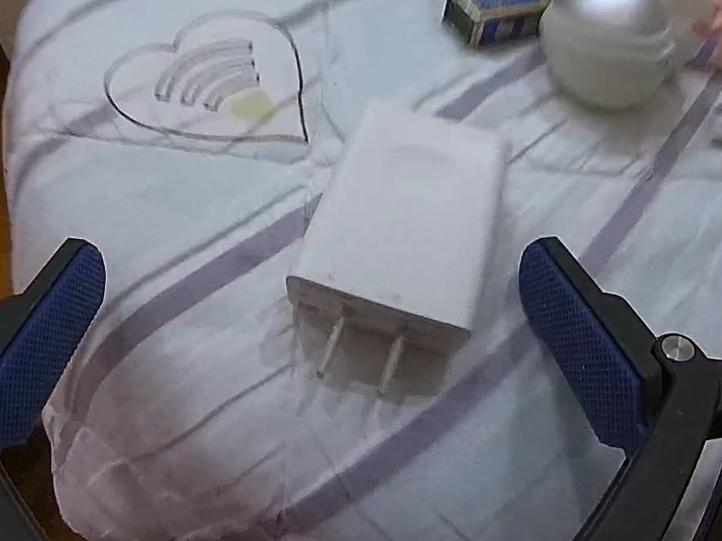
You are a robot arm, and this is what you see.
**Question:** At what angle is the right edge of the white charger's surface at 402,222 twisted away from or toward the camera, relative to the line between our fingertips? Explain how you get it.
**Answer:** Normal (right, down, forward): [0.07, -0.38, -0.92]
Line between the fingertips: [0.99, -0.02, 0.12]
Result: toward by 2 deg

